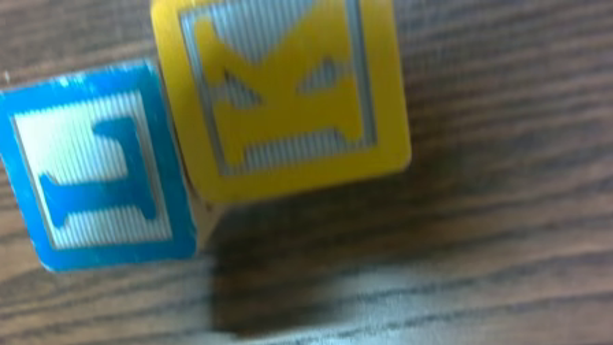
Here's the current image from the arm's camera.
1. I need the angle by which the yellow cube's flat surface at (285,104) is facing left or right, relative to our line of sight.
Left by 3°
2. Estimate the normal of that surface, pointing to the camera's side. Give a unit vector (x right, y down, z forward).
x=-0.01, y=0.22, z=-0.98
